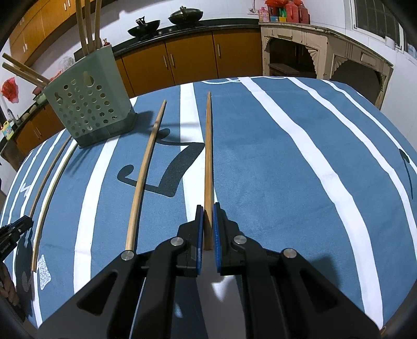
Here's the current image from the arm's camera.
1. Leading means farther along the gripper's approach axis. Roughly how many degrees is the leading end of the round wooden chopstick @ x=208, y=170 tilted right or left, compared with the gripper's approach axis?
0 degrees
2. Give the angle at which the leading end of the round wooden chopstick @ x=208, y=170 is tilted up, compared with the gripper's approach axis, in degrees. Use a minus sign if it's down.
35
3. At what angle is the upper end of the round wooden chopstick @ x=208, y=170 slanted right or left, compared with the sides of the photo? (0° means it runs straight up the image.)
0 degrees
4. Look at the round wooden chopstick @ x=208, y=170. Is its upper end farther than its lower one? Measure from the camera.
Yes
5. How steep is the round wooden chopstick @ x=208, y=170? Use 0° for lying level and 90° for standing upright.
0 degrees
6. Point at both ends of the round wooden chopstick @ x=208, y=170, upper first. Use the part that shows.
x=209, y=91 and x=208, y=249
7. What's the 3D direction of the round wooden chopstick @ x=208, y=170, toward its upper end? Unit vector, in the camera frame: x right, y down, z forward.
(0.01, -0.77, 0.64)
